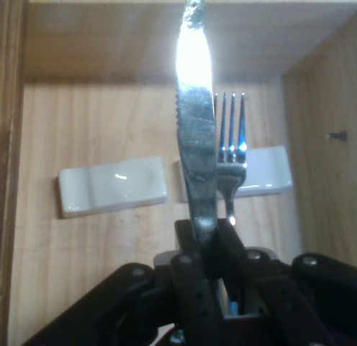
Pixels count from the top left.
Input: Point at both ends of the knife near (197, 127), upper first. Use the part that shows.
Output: (189, 0) and (205, 247)
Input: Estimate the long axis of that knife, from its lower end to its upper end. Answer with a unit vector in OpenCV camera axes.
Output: [-0.07, -0.99, -0.11]
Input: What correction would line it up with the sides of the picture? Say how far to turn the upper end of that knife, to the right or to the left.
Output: turn it 4° right
